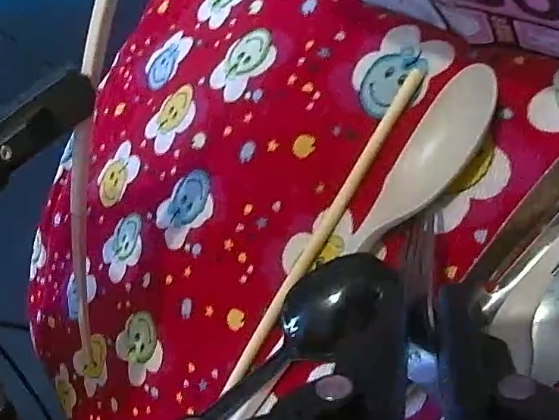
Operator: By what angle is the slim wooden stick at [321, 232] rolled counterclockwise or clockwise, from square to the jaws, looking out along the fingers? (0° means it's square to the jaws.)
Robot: Clockwise by 33°.
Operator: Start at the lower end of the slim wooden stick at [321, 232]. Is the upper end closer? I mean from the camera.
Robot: Yes.
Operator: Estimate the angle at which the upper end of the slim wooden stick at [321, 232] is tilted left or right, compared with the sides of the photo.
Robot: Right by 31°.
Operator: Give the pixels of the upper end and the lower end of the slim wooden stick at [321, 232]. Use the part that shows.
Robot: [421, 72] and [226, 393]
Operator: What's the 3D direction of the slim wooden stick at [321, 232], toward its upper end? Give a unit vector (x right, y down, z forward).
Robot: [0.51, -0.84, -0.17]
